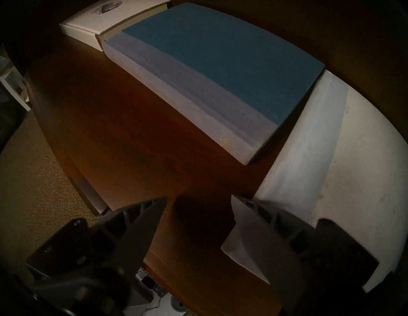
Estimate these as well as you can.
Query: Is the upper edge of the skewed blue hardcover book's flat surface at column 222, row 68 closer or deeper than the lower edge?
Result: deeper
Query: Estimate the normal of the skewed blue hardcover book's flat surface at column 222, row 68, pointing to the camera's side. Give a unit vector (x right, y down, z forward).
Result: x=0.00, y=-0.37, z=-0.93
